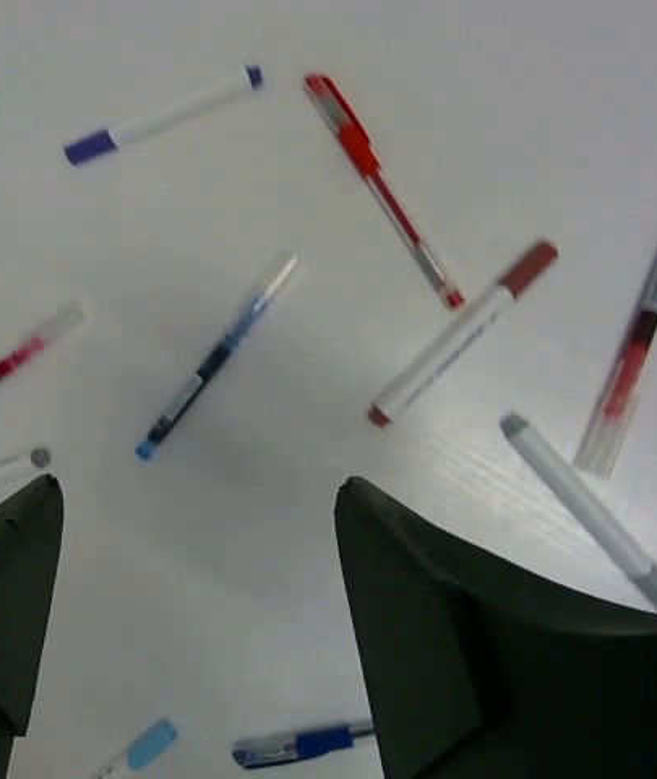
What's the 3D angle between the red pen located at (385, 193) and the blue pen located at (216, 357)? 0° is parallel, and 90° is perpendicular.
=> 66°.
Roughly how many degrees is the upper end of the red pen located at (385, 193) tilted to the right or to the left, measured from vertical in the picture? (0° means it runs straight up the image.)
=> 31° left.
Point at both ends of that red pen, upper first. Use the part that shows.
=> (311, 71) and (454, 309)
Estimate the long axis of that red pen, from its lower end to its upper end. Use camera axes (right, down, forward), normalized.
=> x=-0.48, y=-0.88, z=0.05
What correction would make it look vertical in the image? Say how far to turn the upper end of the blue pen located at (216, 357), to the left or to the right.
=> Turn it 37° left.
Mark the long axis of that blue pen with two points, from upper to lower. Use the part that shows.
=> (294, 255) and (140, 457)
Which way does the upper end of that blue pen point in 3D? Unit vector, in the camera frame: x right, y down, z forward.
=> x=0.61, y=-0.79, z=0.03
